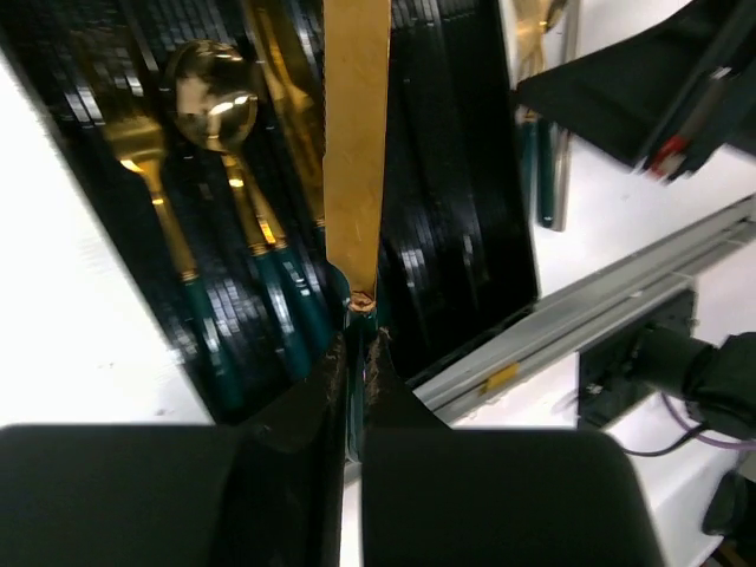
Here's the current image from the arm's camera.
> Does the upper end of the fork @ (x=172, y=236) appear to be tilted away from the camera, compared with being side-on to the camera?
no
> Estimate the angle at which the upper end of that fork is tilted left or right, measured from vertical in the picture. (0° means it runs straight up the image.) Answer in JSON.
{"direction": "left", "degrees": 21}
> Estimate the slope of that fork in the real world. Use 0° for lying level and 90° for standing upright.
6 degrees
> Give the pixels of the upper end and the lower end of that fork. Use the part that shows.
(x=93, y=29) and (x=239, y=408)
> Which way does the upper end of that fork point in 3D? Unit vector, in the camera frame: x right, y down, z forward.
(-0.22, -0.91, -0.34)
